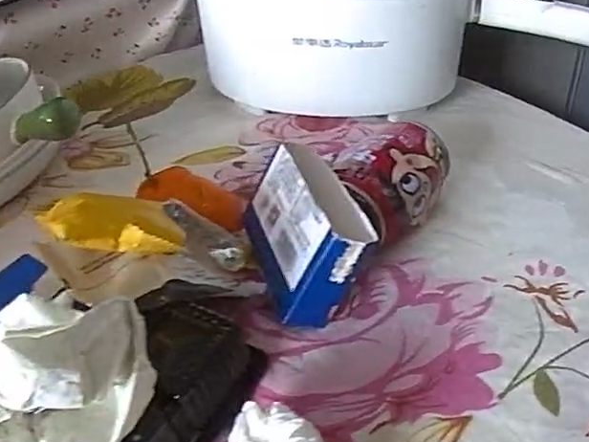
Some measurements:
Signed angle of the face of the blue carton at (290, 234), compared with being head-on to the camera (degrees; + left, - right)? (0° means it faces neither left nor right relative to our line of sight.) 62
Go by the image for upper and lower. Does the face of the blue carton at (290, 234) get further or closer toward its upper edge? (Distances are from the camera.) further
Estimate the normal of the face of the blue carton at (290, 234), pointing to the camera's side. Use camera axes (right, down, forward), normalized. x=-0.86, y=-0.20, z=-0.47
